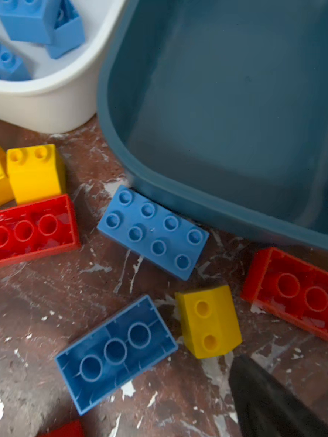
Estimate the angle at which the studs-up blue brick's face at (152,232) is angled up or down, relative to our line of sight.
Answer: Up by 10°.
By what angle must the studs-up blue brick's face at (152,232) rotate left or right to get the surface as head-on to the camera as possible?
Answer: Turn it left by 6°.
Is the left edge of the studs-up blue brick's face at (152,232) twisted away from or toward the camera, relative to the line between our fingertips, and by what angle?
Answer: Away by 3°.
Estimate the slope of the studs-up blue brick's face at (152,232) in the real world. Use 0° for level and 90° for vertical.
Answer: 2°.
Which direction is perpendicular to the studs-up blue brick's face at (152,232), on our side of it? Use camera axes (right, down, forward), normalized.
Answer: x=0.15, y=-0.23, z=-0.96
